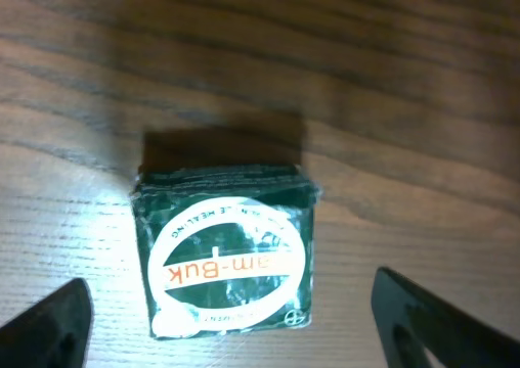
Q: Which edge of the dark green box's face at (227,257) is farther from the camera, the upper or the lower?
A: Lower.
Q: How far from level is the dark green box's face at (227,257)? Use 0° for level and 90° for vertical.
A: 7 degrees.
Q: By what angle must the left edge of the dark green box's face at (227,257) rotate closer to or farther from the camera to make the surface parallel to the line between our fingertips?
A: Turn it farther from the camera by 4 degrees.
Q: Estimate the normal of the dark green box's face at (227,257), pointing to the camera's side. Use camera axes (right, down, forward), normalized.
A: (0.16, 0.21, -0.96)
